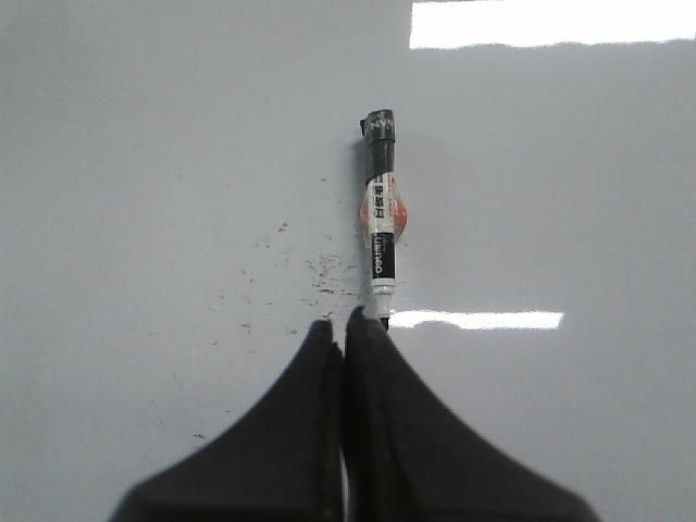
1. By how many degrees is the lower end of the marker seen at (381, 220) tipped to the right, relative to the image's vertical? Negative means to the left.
1
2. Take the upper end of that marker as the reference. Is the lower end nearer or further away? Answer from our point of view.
Nearer
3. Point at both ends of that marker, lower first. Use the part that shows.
(383, 329) and (379, 109)
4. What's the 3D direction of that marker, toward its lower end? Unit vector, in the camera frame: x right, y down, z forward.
(0.01, 0.99, -0.16)
